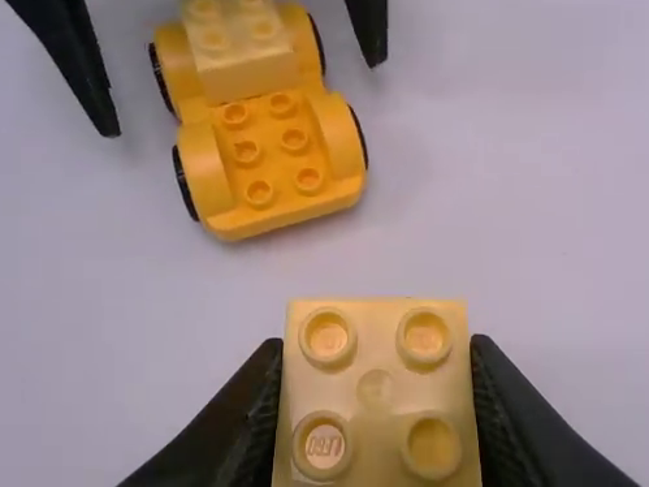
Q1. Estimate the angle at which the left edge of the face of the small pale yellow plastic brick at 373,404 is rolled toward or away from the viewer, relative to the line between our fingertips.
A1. Toward by 3°

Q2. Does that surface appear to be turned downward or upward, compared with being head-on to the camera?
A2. Up

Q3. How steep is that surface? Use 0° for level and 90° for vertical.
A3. 3°

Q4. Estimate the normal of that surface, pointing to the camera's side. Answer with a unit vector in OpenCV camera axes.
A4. x=-0.05, y=-0.42, z=-0.91

